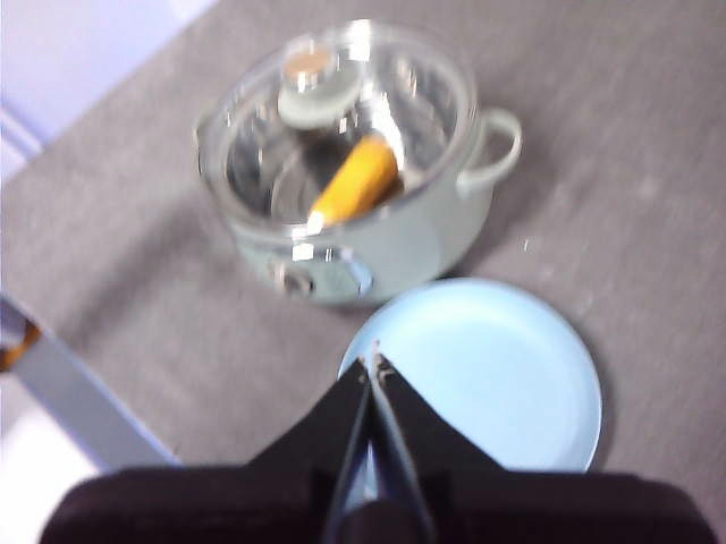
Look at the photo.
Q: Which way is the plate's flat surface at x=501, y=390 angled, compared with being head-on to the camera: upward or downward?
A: Upward.
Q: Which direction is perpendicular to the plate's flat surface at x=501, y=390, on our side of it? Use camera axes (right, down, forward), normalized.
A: (-0.29, -0.49, -0.82)
